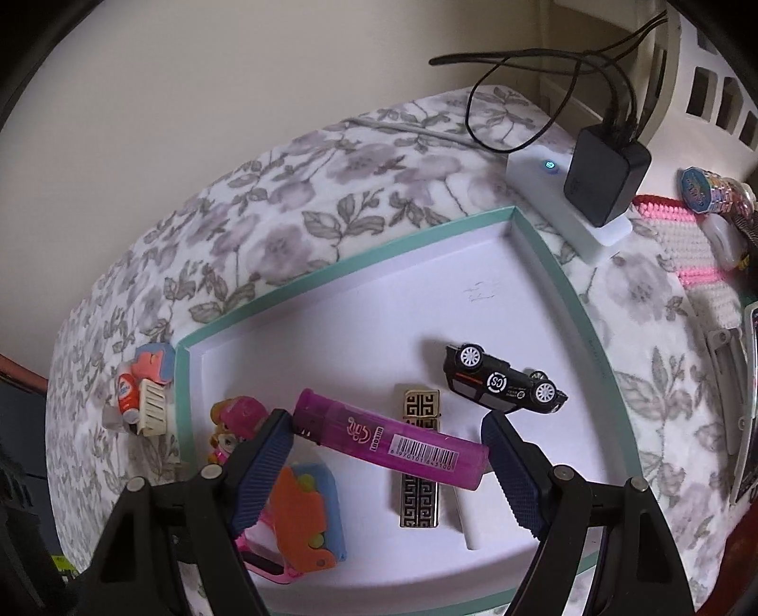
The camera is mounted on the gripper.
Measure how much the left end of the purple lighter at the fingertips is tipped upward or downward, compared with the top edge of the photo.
upward by 19°
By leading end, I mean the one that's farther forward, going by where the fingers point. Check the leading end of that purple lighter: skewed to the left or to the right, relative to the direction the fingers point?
to the left
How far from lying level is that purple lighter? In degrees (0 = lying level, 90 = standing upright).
8°
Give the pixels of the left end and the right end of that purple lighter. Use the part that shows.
(x=295, y=406) and (x=484, y=471)
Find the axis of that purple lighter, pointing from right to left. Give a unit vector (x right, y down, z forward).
[-0.94, -0.27, 0.23]
